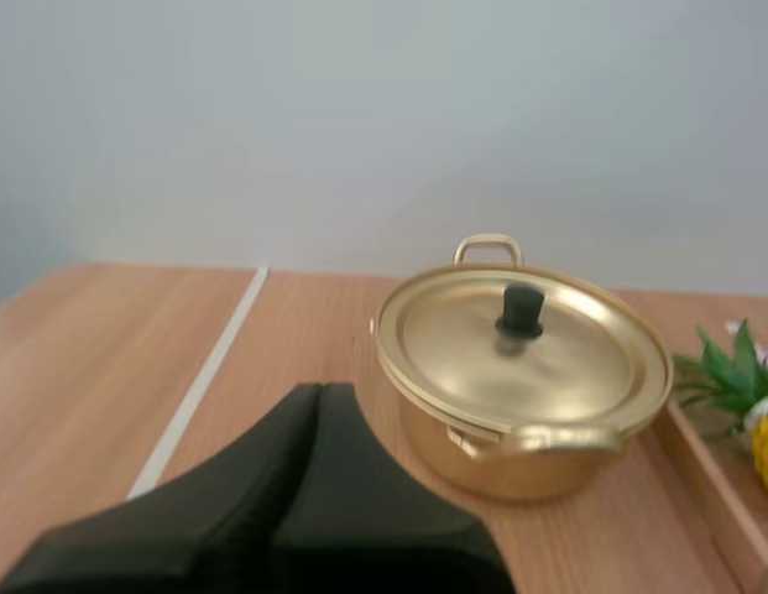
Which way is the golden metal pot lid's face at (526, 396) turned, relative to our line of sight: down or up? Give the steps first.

Normal (right, down, forward): [0.03, -0.87, -0.49]
Result: Up

